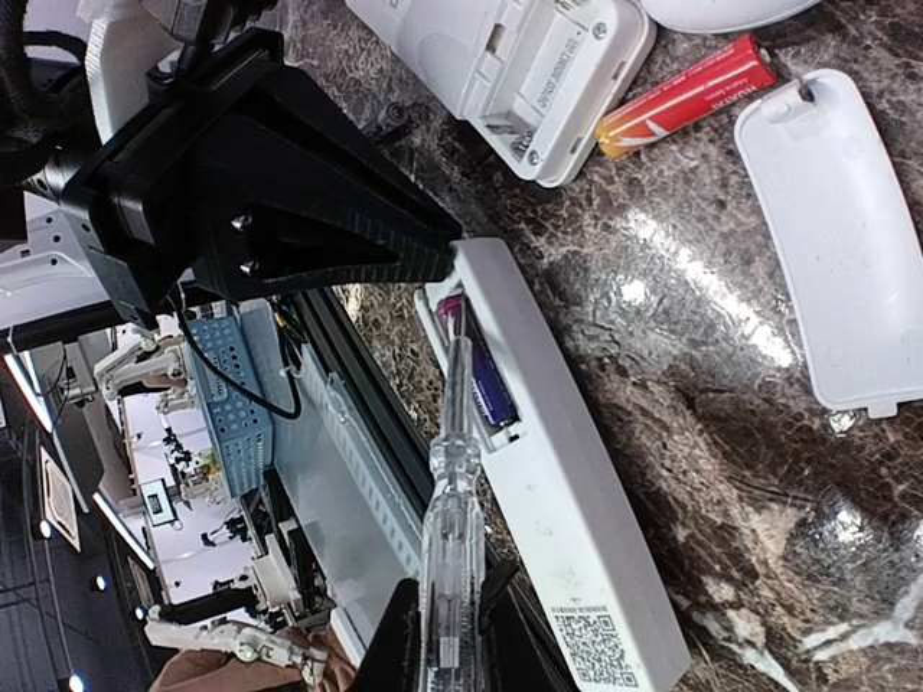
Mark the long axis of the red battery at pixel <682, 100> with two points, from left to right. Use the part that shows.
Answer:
<600, 146> and <766, 57>
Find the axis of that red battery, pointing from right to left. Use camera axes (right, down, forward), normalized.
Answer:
(-0.52, 0.13, 0.85)
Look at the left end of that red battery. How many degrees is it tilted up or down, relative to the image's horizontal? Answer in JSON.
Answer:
{"direction": "down", "degrees": 28}
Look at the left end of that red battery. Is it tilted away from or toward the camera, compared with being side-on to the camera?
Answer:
away
